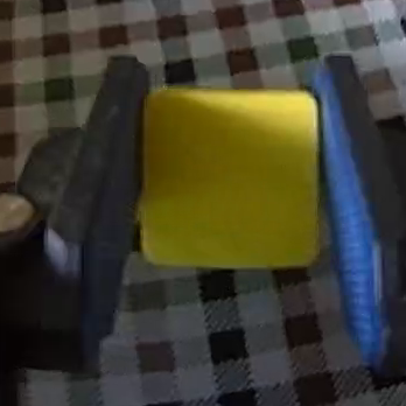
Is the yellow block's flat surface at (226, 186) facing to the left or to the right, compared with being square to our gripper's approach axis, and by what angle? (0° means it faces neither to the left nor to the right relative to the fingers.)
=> left by 5 deg
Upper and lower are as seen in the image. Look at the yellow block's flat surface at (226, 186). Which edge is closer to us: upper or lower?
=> upper
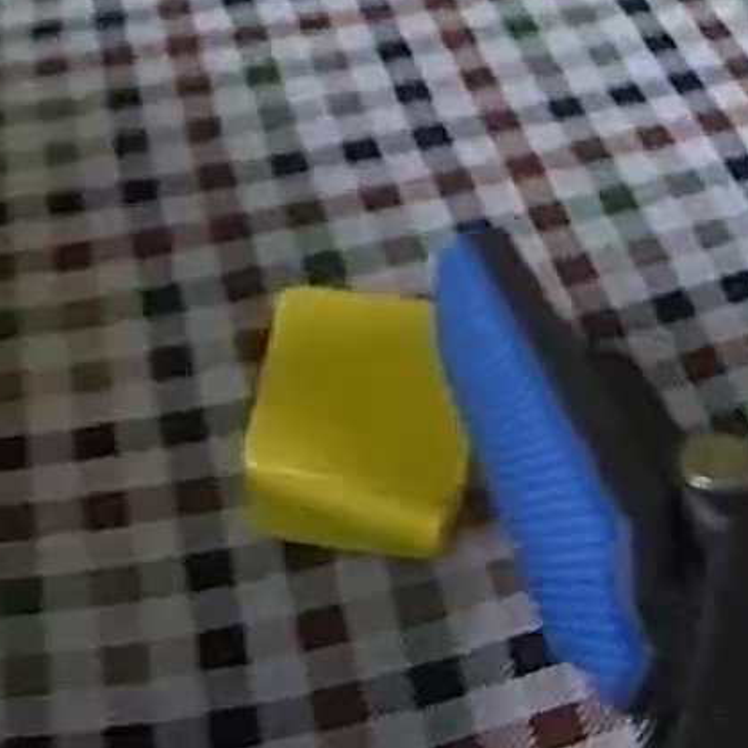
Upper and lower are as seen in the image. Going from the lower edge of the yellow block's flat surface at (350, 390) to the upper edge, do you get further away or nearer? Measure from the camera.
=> further away
